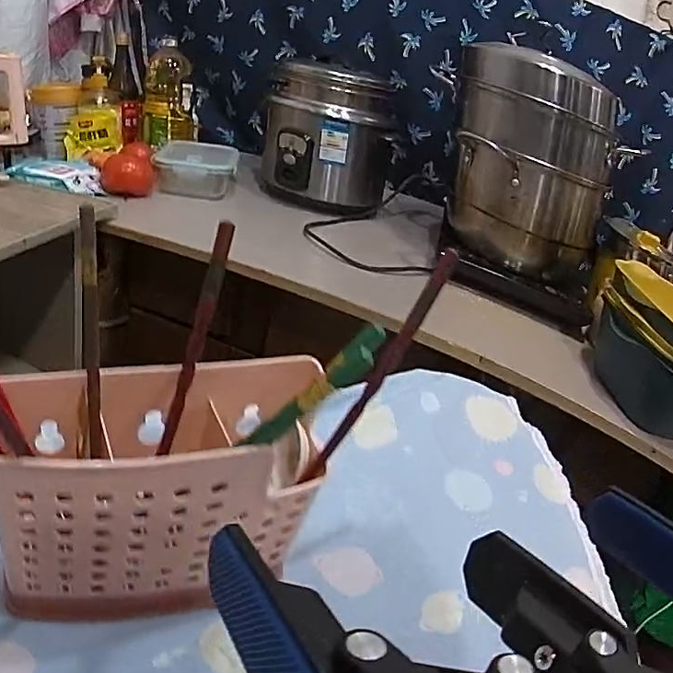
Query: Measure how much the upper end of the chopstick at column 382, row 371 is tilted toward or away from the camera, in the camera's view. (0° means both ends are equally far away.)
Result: toward by 10 degrees
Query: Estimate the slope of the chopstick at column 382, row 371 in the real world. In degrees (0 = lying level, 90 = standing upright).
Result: 64 degrees
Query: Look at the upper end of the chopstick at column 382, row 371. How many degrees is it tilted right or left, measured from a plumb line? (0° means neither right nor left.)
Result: right by 14 degrees
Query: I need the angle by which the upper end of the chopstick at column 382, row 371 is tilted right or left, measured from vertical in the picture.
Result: right by 33 degrees
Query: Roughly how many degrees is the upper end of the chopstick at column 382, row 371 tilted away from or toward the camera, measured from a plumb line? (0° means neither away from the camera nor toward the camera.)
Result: away by 23 degrees
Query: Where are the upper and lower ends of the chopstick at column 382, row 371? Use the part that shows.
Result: column 453, row 249 and column 300, row 487
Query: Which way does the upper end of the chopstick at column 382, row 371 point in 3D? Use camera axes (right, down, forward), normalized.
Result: (0.54, -0.83, -0.16)
